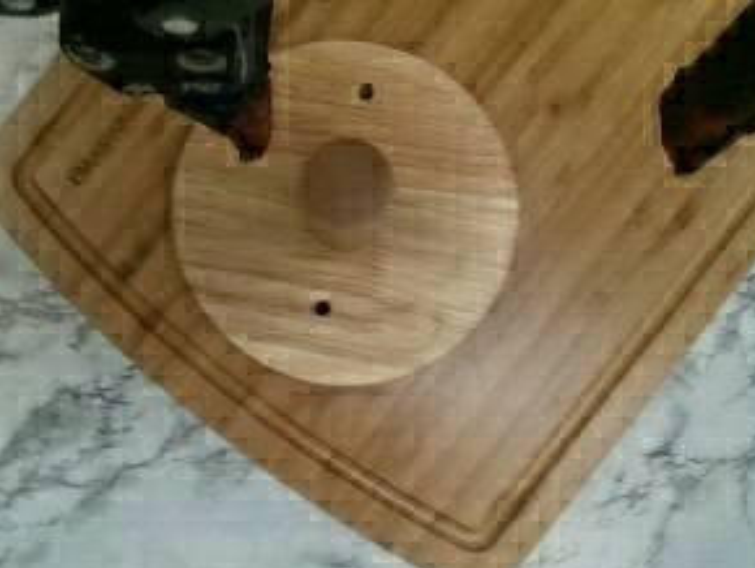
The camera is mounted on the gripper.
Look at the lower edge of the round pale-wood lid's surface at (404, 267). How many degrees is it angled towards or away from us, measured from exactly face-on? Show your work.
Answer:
Normal (right, down, forward): [0.07, -0.05, -1.00]
Result: 4 deg towards us
